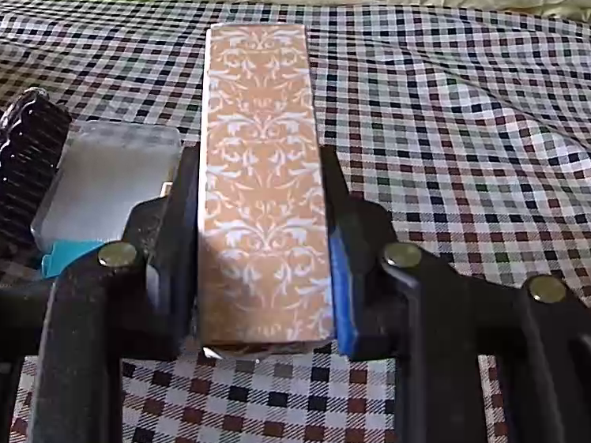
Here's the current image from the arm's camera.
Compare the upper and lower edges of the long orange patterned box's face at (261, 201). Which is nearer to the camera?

The lower edge.

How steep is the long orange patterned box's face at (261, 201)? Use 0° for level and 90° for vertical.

19 degrees.

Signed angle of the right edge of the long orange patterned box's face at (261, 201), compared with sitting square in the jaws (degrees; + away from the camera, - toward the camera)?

-2

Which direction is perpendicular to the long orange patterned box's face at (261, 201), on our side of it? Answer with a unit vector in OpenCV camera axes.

x=0.05, y=-0.37, z=-0.93

